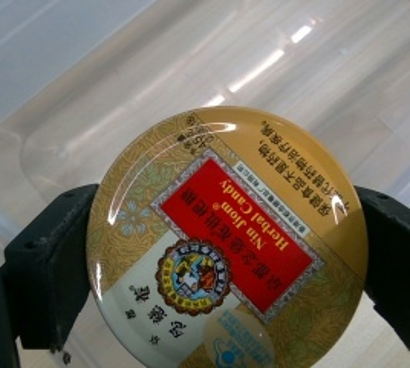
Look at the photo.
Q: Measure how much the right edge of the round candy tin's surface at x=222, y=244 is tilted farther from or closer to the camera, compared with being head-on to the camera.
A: 6° farther
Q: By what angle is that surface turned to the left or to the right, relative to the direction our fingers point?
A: 1° right
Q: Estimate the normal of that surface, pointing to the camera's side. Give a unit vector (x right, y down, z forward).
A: (0.05, -0.07, -1.00)
